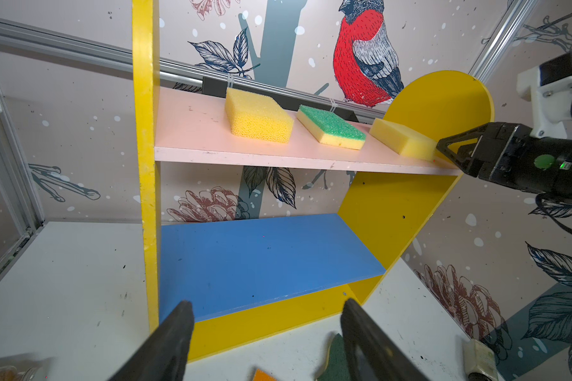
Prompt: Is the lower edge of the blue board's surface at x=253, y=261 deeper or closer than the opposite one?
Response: closer

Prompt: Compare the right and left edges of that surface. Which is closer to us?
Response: left

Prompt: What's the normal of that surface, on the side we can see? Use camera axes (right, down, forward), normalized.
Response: x=0.28, y=-0.82, z=-0.50

